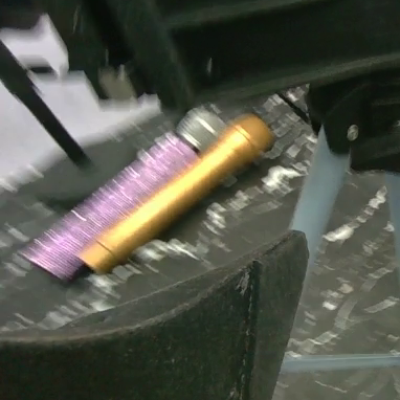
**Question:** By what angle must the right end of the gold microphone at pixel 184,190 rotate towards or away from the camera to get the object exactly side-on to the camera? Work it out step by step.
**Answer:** Ends: right 266,125; left 88,267
Axis, left to right (right, down, forward): [0.72, -0.66, 0.22]
Result: Turn it towards the camera by 13°

